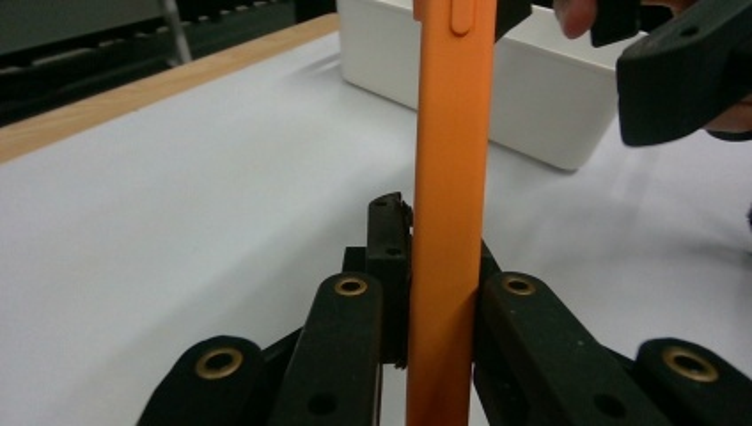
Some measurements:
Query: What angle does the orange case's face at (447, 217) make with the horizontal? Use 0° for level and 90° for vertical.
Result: 55 degrees.
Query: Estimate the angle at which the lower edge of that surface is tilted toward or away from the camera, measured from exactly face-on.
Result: Away from the camera by 10 degrees.
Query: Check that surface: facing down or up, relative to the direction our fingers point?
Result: Up.
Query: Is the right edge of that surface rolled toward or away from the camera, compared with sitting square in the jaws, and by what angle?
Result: 0 degrees.
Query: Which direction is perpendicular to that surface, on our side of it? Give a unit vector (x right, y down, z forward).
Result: [-0.01, 0.16, -0.99]
